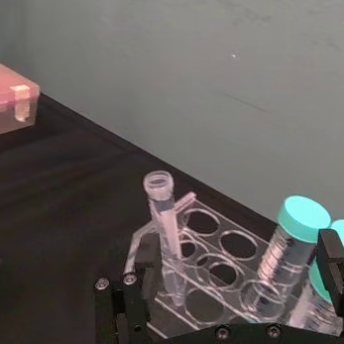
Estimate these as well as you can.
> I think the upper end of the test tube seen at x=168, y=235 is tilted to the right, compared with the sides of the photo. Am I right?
Nope
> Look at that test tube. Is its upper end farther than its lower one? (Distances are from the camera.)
Nope
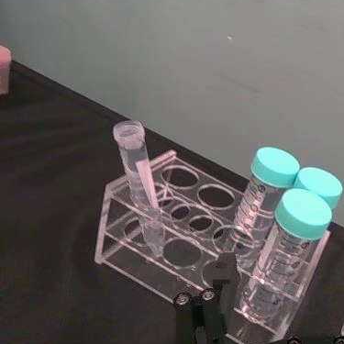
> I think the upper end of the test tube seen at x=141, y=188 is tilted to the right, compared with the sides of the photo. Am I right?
Nope
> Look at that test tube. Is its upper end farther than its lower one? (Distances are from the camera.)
Nope
